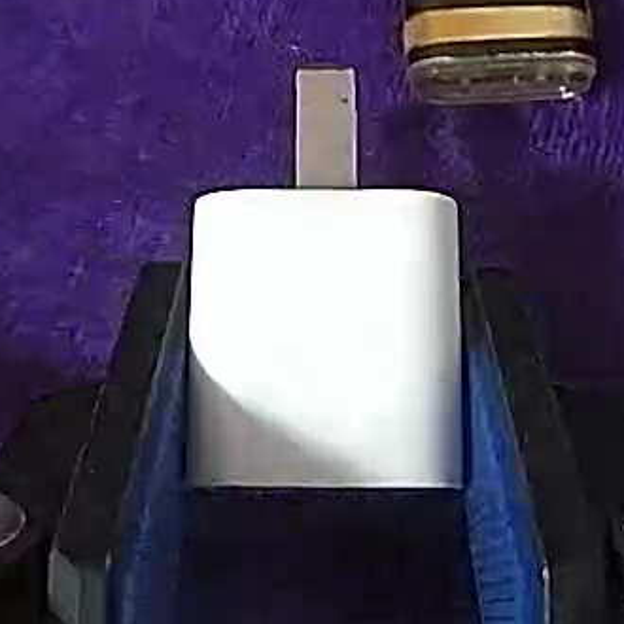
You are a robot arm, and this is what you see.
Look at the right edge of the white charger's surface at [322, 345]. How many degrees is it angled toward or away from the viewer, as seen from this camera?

toward the viewer by 8°

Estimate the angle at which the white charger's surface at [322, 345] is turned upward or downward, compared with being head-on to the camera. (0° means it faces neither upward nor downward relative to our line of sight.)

upward by 3°

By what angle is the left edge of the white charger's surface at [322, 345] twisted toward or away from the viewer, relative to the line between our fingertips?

away from the viewer by 7°

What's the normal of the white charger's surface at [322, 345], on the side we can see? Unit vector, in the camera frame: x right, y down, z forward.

x=-0.14, y=-0.08, z=-0.99

